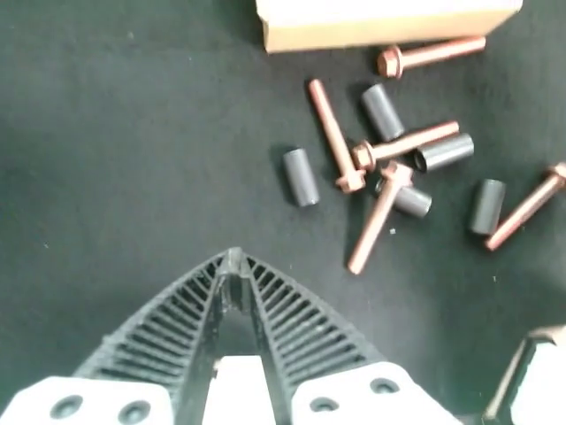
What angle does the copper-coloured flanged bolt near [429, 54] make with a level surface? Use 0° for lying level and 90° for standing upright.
6°
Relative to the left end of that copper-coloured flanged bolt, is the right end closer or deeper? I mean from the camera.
deeper
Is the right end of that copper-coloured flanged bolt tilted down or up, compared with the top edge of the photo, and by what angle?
13° up
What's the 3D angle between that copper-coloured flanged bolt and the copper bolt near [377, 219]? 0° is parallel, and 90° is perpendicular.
57°
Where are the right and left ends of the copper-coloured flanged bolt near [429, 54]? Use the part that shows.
[486, 41] and [378, 66]
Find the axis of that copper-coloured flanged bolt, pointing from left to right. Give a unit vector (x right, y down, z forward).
[0.95, -0.27, 0.16]
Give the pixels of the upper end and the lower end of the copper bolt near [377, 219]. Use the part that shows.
[403, 165] and [351, 272]
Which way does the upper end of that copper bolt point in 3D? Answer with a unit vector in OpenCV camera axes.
[0.36, -0.89, -0.29]
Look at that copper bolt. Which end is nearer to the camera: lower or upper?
upper
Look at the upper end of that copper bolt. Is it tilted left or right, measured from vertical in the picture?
right
